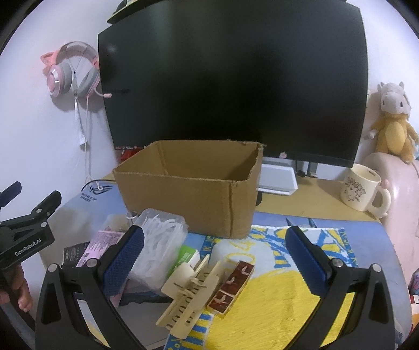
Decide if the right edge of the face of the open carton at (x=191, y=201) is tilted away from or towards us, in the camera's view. towards
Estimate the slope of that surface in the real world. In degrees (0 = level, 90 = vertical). 86 deg
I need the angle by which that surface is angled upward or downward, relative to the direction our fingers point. 17 deg down
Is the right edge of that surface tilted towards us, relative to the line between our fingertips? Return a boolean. true
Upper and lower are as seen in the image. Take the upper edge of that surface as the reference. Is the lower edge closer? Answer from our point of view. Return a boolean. false
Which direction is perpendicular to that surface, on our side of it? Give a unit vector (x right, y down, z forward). [-0.30, 0.49, -0.82]
